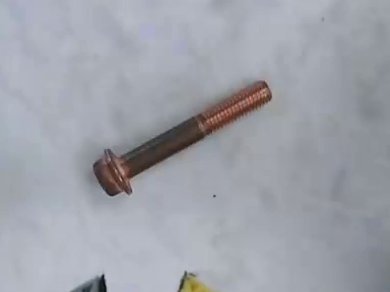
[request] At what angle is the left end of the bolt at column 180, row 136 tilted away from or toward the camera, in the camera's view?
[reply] 2 deg away
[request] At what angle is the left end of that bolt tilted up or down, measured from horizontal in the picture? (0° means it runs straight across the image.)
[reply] 29 deg down
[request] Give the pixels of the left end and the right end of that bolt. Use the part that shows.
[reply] column 98, row 182 and column 269, row 87
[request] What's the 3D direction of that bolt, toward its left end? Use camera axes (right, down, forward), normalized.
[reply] x=-0.88, y=0.48, z=0.02
